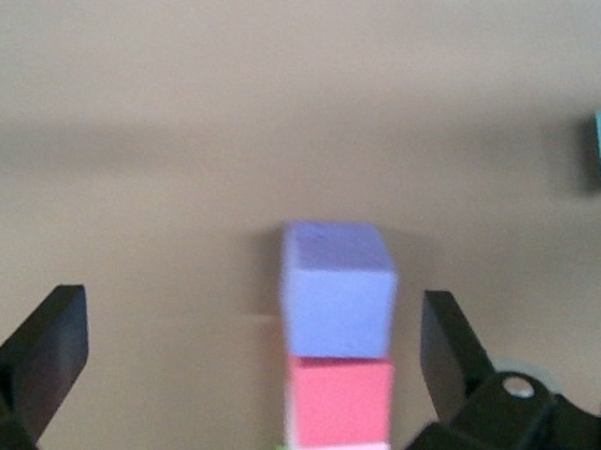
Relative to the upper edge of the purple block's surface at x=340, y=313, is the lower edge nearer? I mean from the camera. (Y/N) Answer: N
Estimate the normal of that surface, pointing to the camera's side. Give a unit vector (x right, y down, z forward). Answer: x=0.06, y=0.47, z=-0.88
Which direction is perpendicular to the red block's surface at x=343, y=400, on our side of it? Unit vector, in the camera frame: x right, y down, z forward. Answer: x=0.13, y=0.45, z=-0.88
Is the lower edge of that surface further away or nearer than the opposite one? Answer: further away
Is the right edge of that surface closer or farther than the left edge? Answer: farther
